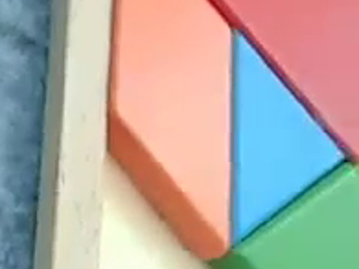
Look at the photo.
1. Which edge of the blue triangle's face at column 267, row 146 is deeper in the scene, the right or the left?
Right.
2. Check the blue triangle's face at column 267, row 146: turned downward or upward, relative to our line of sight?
Up.
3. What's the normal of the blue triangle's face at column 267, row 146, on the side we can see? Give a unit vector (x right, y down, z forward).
(0.52, -0.35, -0.78)
